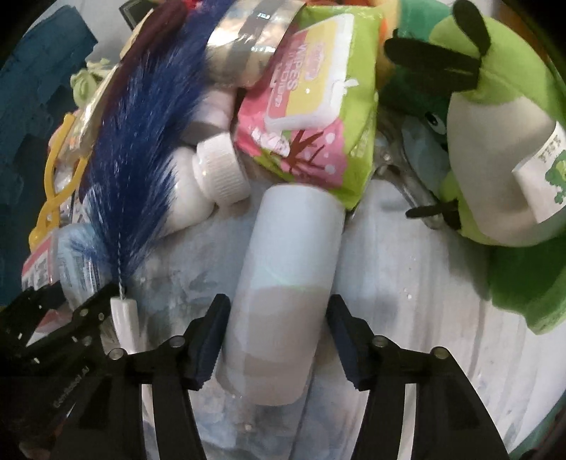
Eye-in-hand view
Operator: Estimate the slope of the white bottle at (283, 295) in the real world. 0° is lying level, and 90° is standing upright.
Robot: 1°.
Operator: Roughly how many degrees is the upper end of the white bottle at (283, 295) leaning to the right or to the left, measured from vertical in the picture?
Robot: 13° to the right.
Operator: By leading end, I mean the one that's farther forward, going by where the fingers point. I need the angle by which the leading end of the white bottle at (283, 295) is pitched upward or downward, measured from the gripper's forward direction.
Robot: 61° upward.
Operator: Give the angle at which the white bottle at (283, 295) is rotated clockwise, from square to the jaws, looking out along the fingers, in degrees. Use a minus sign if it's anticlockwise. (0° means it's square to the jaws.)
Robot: 15
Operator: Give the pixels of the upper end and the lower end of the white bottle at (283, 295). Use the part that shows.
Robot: (307, 185) and (256, 404)
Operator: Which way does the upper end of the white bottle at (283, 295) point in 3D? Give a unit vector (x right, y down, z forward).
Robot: (0.22, -0.93, 0.30)
